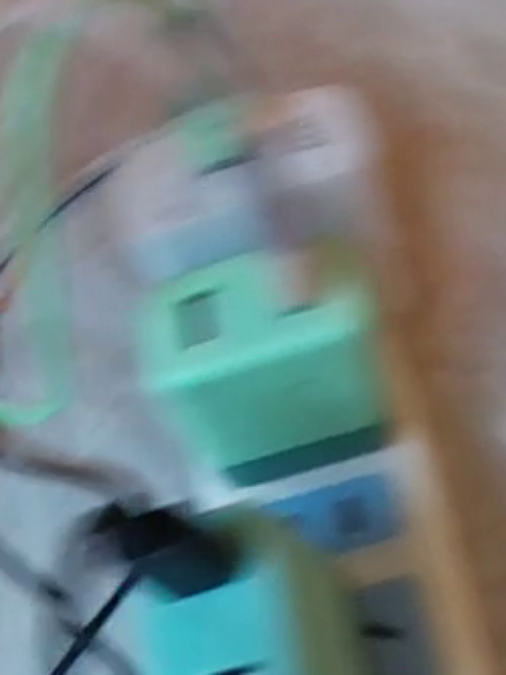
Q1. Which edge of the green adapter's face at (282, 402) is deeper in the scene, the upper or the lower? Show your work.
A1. Normal (right, down, forward): x=0.17, y=0.79, z=-0.59
Result: The lower edge.

